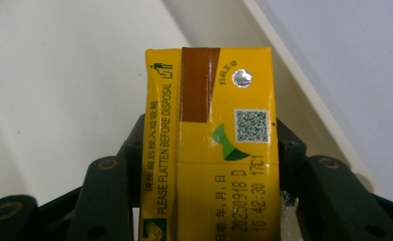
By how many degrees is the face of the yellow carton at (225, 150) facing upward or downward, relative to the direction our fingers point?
Up by 28°.
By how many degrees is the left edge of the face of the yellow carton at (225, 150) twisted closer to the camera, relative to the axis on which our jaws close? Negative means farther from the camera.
-2
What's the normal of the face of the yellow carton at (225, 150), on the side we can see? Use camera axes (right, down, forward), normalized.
(-0.01, -0.17, -0.99)
